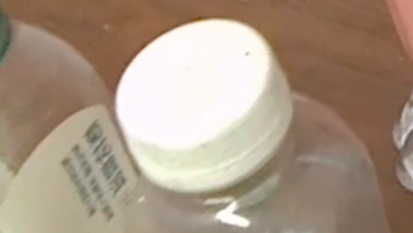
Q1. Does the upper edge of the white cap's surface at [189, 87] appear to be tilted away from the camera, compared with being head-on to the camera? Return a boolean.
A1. true

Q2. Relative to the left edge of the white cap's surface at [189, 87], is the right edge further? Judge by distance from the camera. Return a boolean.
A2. false

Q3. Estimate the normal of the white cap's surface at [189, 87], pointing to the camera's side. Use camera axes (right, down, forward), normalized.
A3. (-0.30, -0.58, -0.76)

